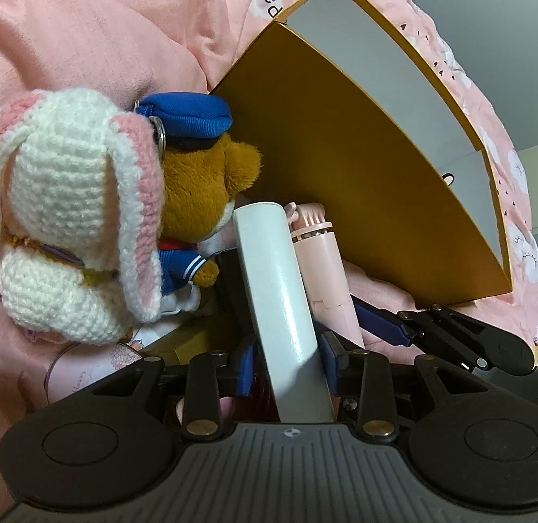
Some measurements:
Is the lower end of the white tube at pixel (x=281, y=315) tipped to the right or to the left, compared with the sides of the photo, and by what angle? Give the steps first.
Ends: lower (x=307, y=427); upper (x=257, y=202)
Result: 12° to the right
